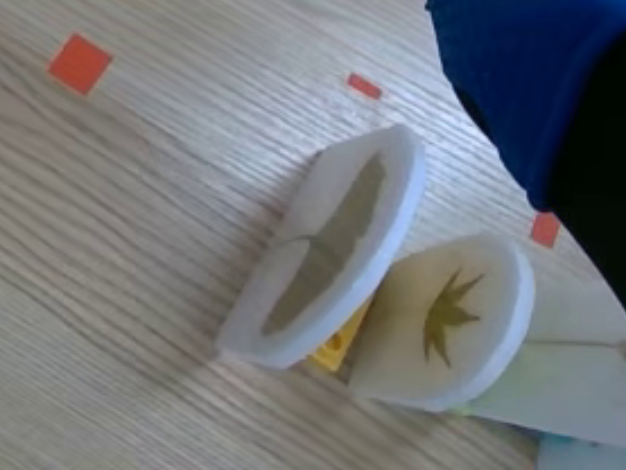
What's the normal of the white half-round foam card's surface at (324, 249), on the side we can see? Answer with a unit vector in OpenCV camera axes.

(-0.78, -0.55, -0.30)

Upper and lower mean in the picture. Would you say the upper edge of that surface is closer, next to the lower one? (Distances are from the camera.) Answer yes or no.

no

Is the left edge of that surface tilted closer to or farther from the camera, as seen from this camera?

farther from the camera

